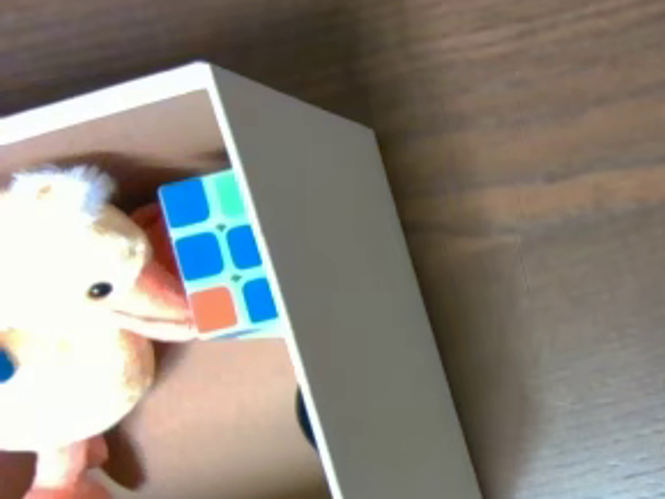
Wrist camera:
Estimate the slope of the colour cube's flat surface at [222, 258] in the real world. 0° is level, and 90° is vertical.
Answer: 5 deg
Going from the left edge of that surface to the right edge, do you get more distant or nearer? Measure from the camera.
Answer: nearer
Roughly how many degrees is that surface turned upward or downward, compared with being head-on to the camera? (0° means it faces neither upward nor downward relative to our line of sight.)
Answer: up by 3 deg
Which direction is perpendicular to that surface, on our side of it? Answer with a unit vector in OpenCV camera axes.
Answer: [-0.41, -0.06, -0.91]
